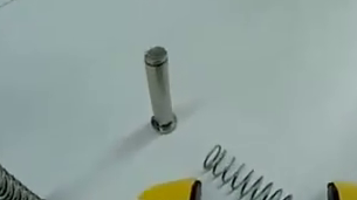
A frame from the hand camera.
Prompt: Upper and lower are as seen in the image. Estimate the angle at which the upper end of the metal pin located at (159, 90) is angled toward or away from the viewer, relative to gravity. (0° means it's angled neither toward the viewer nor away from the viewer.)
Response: 1 degree toward

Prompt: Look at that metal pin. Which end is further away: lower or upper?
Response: lower

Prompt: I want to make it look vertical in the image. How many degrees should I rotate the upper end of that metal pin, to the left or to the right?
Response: turn it 8 degrees right

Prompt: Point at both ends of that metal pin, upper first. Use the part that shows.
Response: (154, 47) and (166, 133)

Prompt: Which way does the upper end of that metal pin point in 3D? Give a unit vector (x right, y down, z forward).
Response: (-0.04, -0.62, -0.78)

